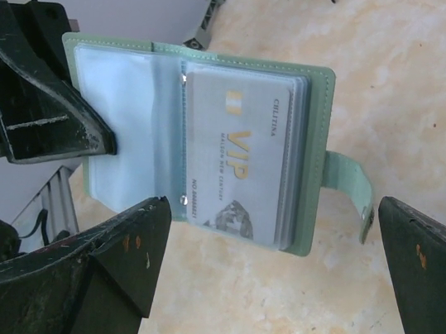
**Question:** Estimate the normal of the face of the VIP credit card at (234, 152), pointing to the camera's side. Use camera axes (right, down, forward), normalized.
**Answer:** (-0.49, 0.29, -0.82)

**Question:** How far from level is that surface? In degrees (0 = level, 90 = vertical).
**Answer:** 48 deg.

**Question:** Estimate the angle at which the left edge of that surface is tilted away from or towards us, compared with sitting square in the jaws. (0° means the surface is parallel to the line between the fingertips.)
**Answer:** Away by 21 deg.

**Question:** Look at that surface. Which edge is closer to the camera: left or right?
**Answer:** Right.

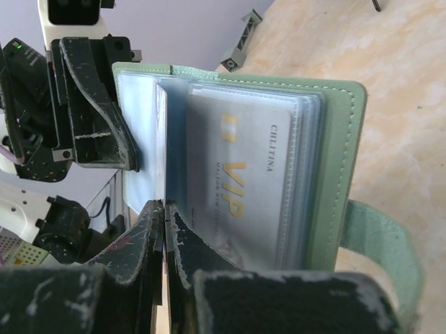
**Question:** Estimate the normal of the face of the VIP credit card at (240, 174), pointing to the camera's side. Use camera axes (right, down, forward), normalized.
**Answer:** (-0.68, 0.23, -0.69)

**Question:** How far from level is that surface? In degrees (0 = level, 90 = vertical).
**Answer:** 45 deg.

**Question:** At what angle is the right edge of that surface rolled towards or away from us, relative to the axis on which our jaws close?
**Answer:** Towards by 52 deg.

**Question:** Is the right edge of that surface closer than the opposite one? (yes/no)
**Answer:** Yes.

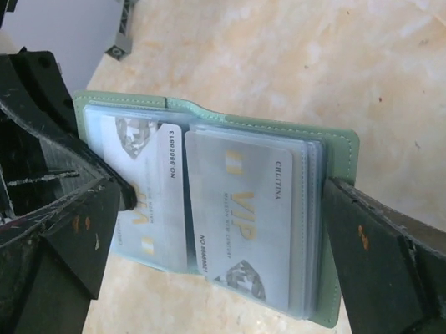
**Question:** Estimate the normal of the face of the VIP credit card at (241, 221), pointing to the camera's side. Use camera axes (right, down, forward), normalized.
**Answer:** (-0.57, 0.33, -0.75)

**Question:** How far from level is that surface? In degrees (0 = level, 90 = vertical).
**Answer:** 37 deg.

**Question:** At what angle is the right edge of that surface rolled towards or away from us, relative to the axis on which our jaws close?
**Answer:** Towards by 34 deg.

